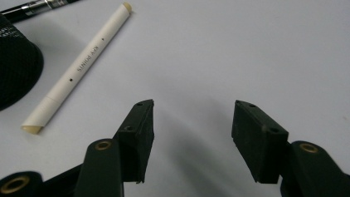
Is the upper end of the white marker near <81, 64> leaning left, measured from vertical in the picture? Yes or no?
No.
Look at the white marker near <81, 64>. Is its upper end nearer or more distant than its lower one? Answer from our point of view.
More distant.
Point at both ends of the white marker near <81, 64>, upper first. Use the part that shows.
<129, 4> and <29, 132>
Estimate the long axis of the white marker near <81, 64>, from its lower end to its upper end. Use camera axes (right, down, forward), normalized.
(0.41, -0.83, 0.38)
